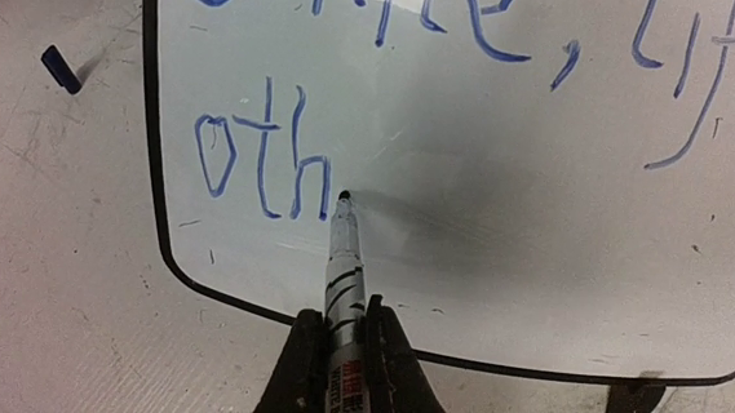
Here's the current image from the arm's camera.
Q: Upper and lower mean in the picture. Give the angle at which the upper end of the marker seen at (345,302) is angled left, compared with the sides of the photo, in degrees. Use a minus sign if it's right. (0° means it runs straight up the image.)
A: 1
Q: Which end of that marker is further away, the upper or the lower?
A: the upper end
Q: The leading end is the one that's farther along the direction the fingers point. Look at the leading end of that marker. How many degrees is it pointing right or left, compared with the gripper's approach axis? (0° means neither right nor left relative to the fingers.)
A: left by 1 degree
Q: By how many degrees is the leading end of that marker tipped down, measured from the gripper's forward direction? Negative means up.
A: 8
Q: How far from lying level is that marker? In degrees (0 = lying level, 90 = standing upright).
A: 36 degrees
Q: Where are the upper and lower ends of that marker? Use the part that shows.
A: (342,191) and (347,412)
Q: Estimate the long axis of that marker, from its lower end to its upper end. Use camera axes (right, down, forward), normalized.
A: [-0.06, -0.52, 0.85]
